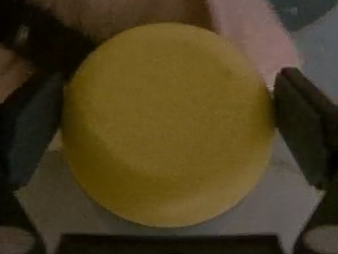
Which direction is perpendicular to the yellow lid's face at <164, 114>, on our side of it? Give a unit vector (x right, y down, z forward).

[-0.01, -0.25, -0.97]

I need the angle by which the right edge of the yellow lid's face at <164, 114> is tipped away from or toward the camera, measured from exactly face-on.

1 deg toward

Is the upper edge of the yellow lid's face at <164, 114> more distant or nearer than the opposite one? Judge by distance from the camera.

more distant

